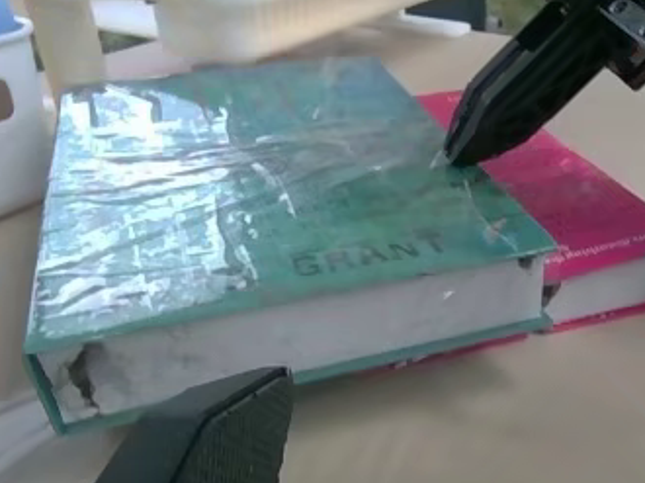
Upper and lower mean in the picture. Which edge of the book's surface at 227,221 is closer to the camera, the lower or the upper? The lower edge
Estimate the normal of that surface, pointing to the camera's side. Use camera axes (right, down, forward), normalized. x=-0.06, y=-0.89, z=-0.46
